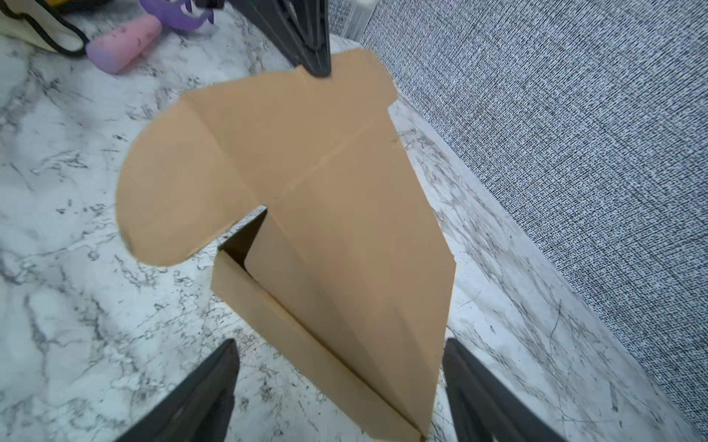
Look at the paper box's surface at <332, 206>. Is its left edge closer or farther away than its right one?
Closer
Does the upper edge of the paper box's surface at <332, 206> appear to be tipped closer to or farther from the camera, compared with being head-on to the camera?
Farther from the camera
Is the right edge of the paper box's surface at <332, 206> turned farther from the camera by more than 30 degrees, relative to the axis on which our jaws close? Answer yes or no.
Yes
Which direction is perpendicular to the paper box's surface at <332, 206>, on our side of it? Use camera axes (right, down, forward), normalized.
(0.74, -0.24, -0.62)
